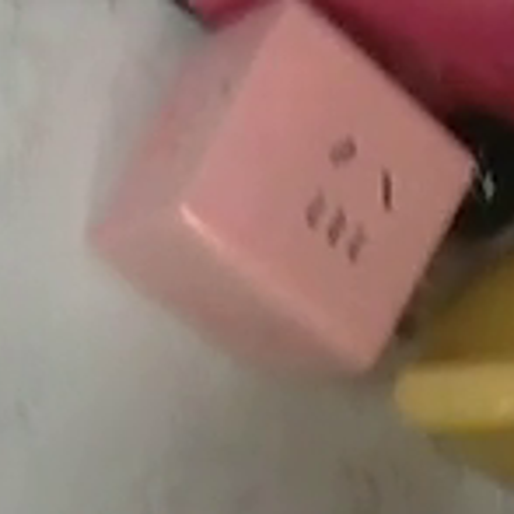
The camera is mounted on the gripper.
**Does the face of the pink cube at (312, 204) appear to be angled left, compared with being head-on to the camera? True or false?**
false

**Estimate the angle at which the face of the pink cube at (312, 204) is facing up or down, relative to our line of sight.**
8° up

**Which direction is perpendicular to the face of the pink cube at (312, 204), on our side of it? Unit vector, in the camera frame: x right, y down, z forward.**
[0.42, -0.10, -0.90]

